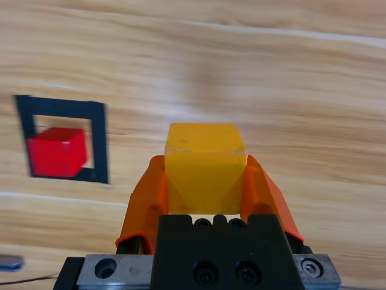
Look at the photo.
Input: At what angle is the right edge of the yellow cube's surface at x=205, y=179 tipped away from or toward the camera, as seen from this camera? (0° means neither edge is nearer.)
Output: away by 4°
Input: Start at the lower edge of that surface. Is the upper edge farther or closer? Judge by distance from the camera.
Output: closer
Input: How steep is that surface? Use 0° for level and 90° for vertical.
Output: 5°
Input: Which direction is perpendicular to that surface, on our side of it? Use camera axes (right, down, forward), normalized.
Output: (0.01, 0.44, -0.90)
